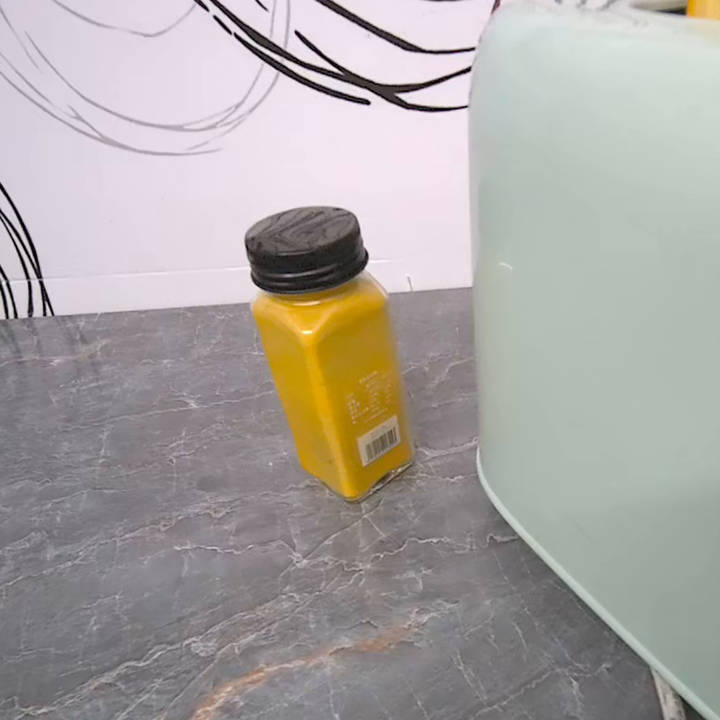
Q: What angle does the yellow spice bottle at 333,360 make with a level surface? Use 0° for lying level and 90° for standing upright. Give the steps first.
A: Ends: upper 290,209; lower 371,494
Axis, lower to upper (right, down, forward): x=-0.22, y=-0.88, z=-0.43
Up: x=-0.18, y=-0.85, z=-0.49
Result: 86 degrees
